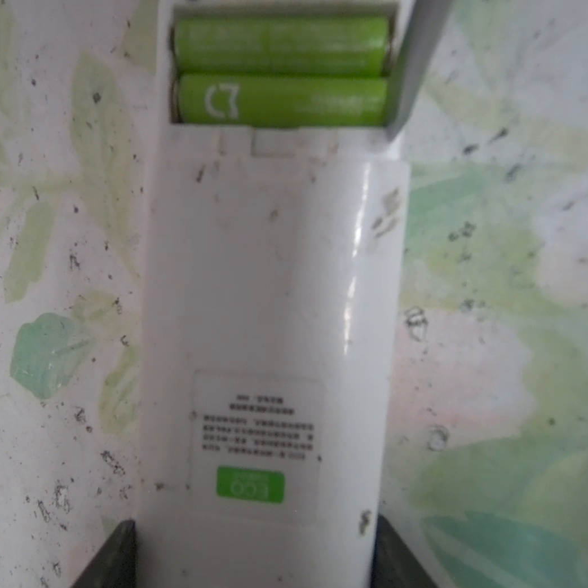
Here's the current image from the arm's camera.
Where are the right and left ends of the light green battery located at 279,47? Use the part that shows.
388,50 and 173,43
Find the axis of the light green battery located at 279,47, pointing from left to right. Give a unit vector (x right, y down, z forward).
x=0.99, y=0.11, z=-0.03
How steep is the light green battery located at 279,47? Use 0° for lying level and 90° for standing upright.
18 degrees
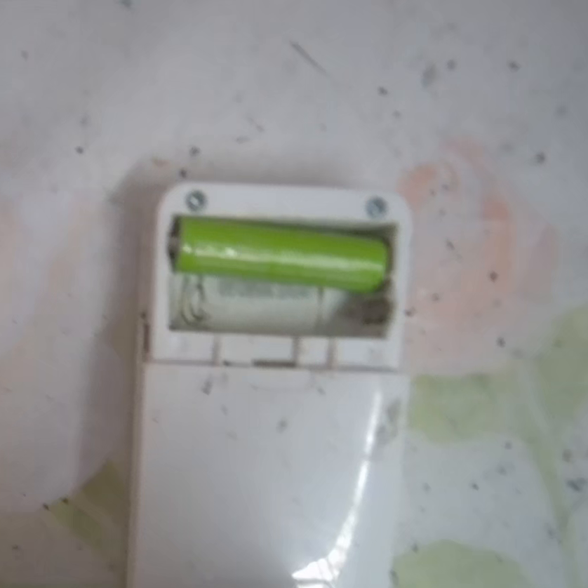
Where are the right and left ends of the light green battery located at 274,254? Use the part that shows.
388,269 and 174,241
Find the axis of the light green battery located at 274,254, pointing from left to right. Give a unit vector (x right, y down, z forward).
x=0.92, y=0.16, z=0.37
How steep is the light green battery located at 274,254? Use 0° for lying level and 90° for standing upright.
0 degrees
